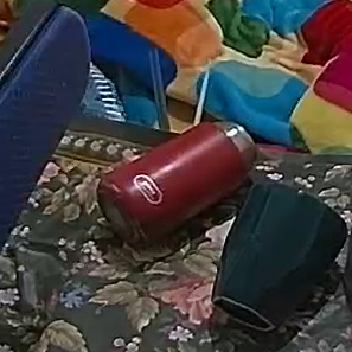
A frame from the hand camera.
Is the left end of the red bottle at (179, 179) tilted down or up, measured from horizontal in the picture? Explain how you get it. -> Ends: left (108, 221); right (250, 134)
Result: down
